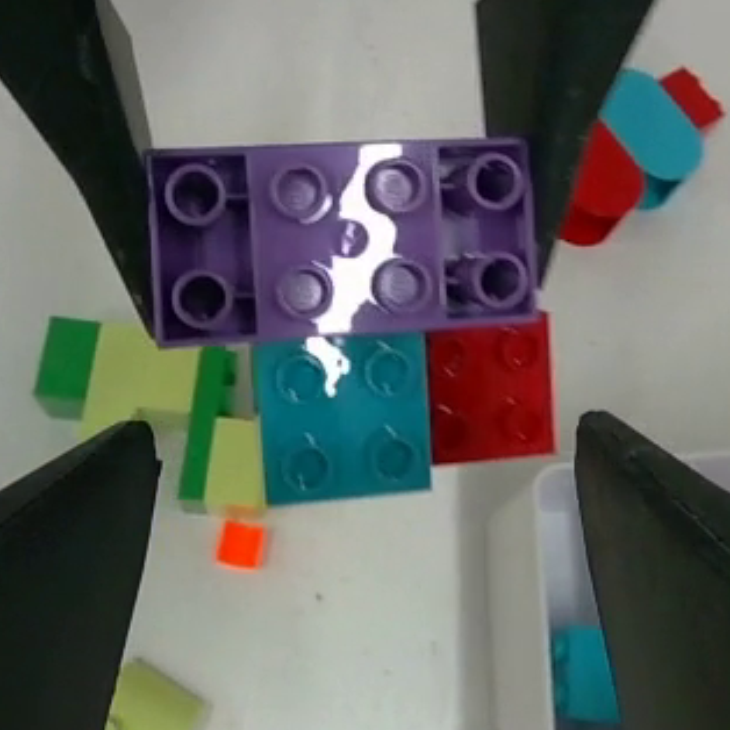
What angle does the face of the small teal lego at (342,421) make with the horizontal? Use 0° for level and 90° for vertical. 27 degrees
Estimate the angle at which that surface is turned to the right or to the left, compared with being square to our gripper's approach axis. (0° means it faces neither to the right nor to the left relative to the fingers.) 9 degrees right
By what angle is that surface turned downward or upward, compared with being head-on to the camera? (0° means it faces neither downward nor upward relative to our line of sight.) 12 degrees down
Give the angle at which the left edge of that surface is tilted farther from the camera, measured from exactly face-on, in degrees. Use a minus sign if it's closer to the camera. -3
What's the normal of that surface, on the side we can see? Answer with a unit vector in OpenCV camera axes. x=0.08, y=0.14, z=-0.99
